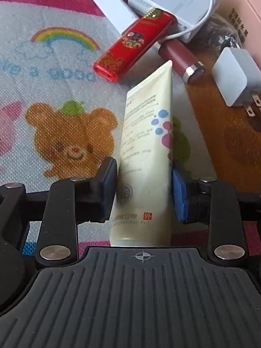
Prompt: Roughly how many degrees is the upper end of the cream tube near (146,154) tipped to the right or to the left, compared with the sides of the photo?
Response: To the right by 4 degrees

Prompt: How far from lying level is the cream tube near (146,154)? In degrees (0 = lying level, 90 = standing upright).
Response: 4 degrees

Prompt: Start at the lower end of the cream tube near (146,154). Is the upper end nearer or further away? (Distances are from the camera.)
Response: Further away

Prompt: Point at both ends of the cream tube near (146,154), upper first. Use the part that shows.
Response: (152,59) and (140,248)

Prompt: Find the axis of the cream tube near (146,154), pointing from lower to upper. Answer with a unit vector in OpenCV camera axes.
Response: (0.08, -0.91, 0.41)

